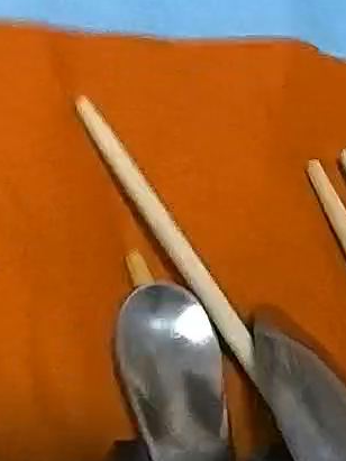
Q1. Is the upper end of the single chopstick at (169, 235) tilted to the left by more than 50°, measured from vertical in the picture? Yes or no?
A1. No.

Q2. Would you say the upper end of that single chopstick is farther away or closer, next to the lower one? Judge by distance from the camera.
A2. Farther away.

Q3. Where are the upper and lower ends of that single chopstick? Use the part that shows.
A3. (76, 98) and (261, 373)

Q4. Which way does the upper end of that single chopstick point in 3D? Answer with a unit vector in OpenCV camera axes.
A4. [-0.53, -0.78, 0.33]

